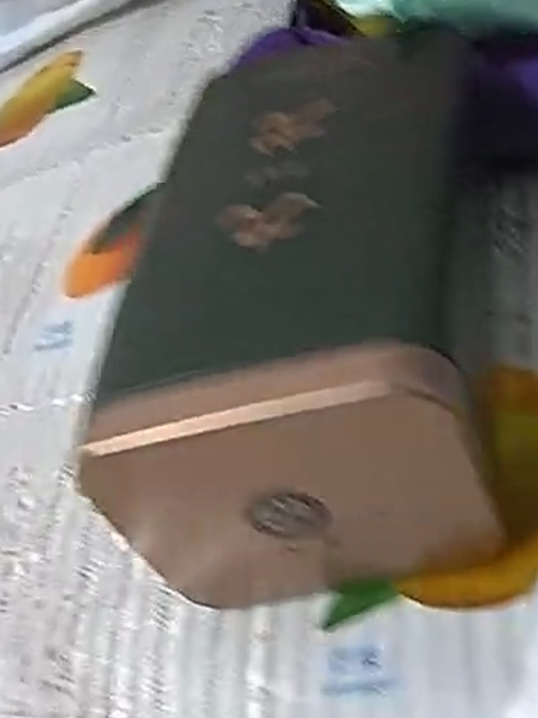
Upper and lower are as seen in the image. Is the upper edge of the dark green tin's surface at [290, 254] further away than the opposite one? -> Yes.
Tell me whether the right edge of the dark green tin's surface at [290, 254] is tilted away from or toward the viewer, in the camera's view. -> Toward.
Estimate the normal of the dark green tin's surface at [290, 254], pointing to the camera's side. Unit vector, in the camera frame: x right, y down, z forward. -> (-0.38, -0.62, -0.68)
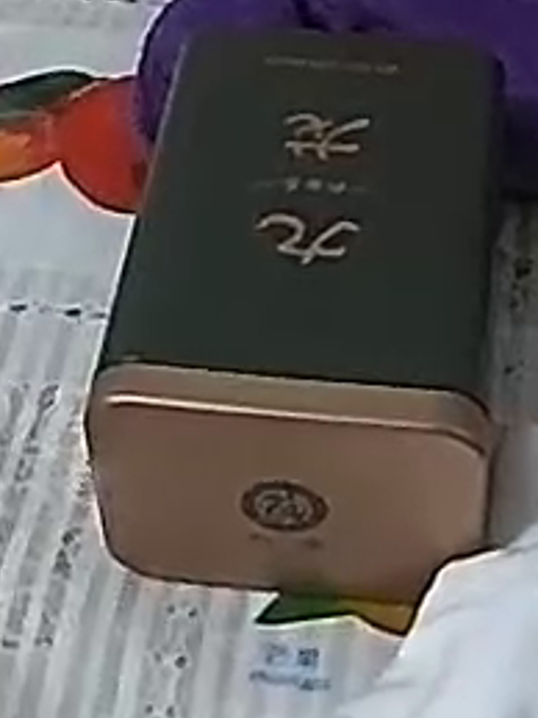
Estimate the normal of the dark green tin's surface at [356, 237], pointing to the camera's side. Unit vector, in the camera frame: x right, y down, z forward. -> (-0.04, -0.64, -0.76)
